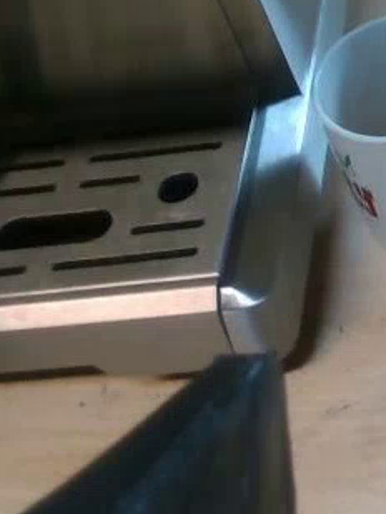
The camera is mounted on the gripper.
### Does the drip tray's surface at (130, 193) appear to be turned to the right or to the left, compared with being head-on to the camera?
left

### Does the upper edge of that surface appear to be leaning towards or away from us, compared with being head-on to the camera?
away

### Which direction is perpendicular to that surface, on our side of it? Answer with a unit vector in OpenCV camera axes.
(-0.36, -0.59, -0.72)

